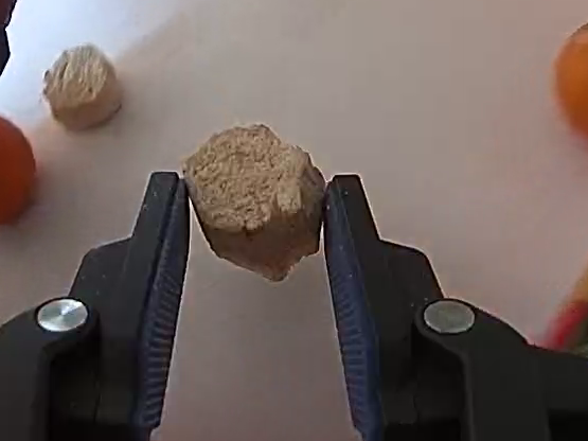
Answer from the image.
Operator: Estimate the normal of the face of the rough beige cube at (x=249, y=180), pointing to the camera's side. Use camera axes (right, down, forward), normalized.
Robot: [-0.18, -0.42, -0.89]
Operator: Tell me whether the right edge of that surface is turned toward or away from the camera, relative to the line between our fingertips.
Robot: toward
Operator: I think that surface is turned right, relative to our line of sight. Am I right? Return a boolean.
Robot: false
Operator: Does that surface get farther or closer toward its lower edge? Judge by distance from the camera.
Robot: closer
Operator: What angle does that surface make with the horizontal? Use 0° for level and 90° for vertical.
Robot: 4°
